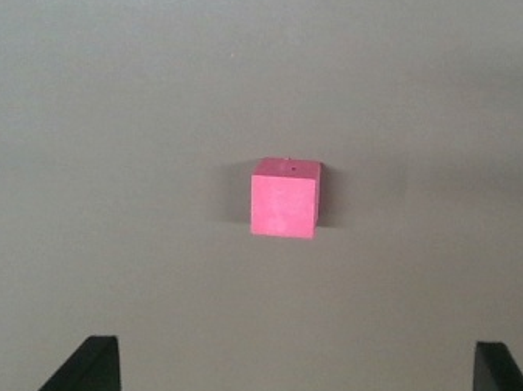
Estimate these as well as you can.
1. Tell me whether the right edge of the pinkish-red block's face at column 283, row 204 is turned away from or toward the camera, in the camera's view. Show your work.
Normal (right, down, forward): x=-0.17, y=0.31, z=-0.93
Result: Toward the camera
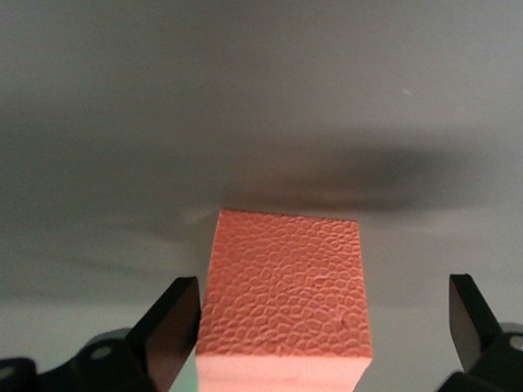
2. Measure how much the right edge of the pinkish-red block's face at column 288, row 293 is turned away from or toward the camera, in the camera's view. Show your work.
Normal (right, down, forward): x=0.08, y=-0.70, z=-0.71
Result: 8 degrees away from the camera
